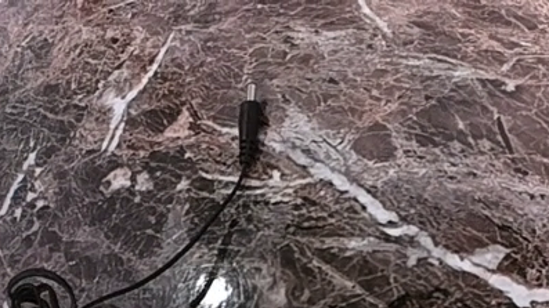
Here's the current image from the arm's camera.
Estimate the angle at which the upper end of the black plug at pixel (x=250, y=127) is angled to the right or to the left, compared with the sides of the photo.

Right by 3°.

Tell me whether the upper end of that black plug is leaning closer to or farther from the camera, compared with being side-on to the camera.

Farther.

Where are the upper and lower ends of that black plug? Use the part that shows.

(x=253, y=83) and (x=247, y=172)

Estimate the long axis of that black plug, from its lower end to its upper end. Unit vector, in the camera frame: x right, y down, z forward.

x=0.02, y=-0.89, z=0.46

